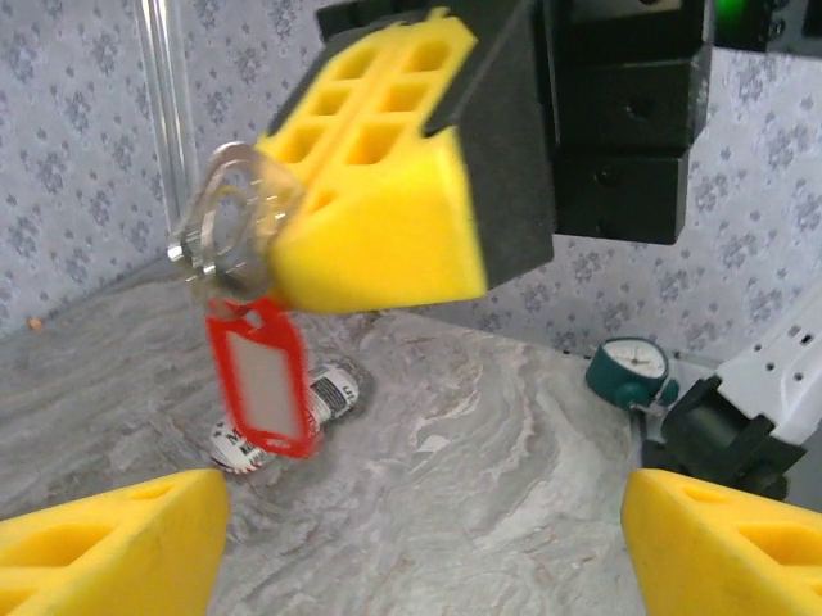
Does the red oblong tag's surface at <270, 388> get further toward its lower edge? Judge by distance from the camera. Yes
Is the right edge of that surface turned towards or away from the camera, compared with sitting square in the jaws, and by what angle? 5 degrees towards the camera
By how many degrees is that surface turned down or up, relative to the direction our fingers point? 0 degrees
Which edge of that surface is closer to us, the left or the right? The right edge
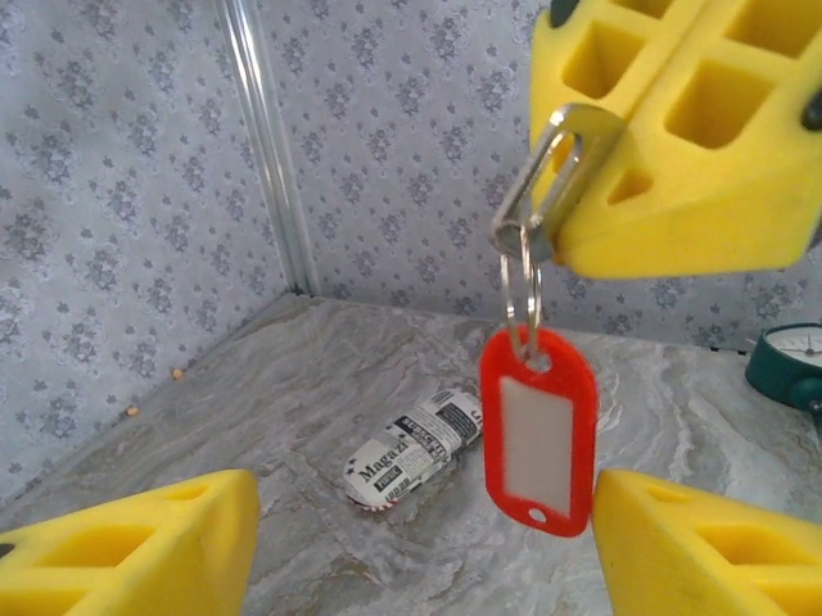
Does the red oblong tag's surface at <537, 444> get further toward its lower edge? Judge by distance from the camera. Yes
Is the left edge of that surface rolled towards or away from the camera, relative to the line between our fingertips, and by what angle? 29 degrees away from the camera
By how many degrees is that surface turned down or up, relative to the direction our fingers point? 3 degrees down
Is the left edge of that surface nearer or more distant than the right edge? More distant
